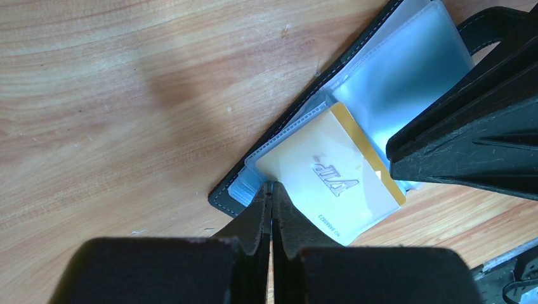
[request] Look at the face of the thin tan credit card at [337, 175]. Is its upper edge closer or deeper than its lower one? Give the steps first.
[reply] Normal (right, down, forward): [0.07, 0.39, -0.92]
Result: closer
